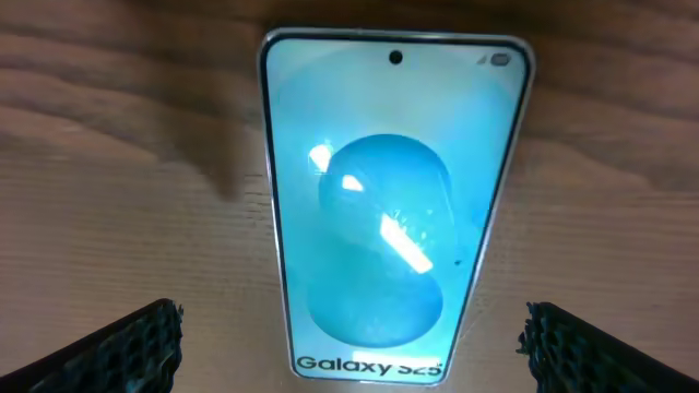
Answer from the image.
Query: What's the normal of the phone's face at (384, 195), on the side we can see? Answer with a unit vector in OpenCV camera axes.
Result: x=-0.04, y=0.52, z=-0.86
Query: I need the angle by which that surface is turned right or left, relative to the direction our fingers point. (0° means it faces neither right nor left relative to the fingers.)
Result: left by 2°
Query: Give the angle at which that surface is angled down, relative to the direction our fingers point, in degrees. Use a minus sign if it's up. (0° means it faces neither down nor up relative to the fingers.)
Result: 5
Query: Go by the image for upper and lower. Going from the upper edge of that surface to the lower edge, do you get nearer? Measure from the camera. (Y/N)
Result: N
